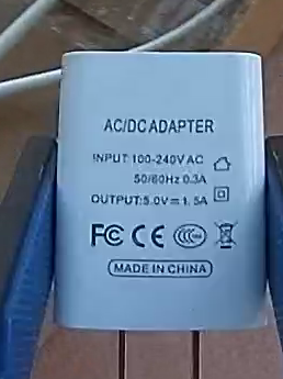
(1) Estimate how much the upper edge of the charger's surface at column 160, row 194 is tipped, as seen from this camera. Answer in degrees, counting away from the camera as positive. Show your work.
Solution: Normal (right, down, forward): [-0.01, -0.05, -1.00]
Result: 2
